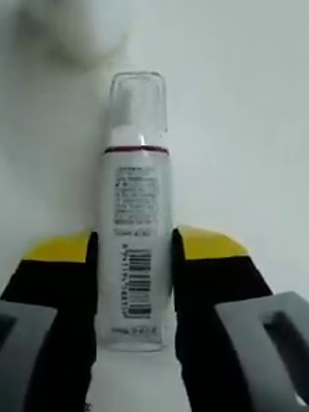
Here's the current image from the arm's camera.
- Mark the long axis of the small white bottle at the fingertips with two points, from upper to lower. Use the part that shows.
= <138, 72> and <133, 350>
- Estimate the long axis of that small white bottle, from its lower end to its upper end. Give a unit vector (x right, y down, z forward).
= [-0.01, -0.98, 0.21]
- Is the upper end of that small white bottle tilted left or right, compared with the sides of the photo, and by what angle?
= 1 degree right
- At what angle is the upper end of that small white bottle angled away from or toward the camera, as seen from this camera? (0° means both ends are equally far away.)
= 13 degrees away
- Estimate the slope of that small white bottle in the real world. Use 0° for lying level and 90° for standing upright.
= 6 degrees
